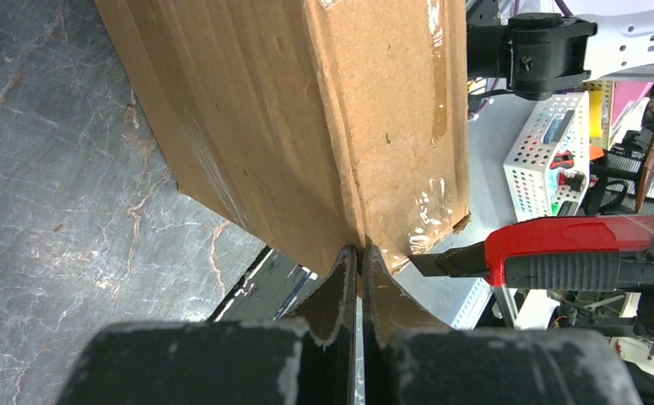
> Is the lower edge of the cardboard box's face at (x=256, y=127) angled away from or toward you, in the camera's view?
away from me
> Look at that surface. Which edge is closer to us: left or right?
the right edge
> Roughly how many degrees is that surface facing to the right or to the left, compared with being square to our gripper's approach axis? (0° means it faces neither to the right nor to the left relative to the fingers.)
43° to the left
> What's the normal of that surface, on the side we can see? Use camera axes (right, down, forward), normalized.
x=-0.73, y=0.46, z=-0.51
